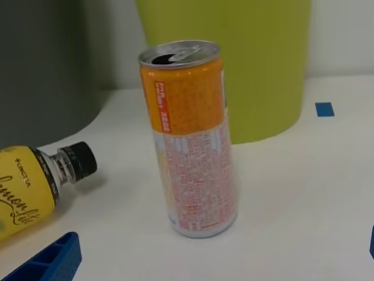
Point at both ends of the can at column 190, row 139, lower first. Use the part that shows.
column 204, row 237 and column 178, row 41
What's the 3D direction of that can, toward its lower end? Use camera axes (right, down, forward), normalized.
[0.12, 0.86, 0.49]
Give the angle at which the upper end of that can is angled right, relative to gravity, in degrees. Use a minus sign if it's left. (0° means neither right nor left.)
1
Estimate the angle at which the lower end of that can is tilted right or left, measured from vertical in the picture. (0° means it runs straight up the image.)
8 degrees right
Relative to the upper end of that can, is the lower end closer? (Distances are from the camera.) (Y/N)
N
